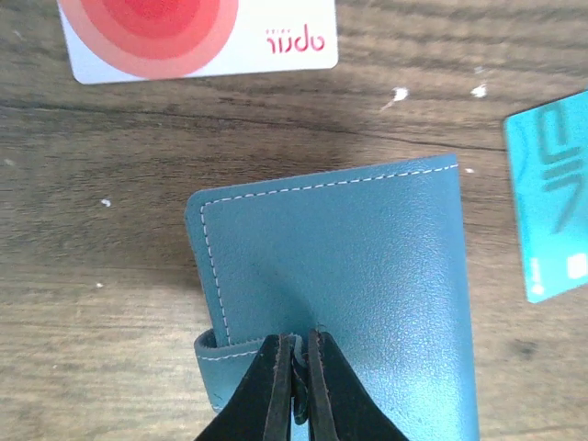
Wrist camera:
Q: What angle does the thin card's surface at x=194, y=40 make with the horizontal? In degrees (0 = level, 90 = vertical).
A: 1°.
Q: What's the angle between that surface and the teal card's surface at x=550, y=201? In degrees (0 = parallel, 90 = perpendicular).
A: 1°.
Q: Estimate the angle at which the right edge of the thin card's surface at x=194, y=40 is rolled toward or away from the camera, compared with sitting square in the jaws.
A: Away by 11°.
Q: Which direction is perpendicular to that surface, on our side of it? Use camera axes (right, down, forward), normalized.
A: [0.18, 0.19, -0.97]
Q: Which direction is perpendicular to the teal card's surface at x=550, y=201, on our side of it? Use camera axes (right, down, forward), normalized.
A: [0.16, 0.20, -0.97]
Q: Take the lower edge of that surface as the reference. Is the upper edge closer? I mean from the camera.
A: Yes.
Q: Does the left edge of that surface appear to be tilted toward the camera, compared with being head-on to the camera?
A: Yes.
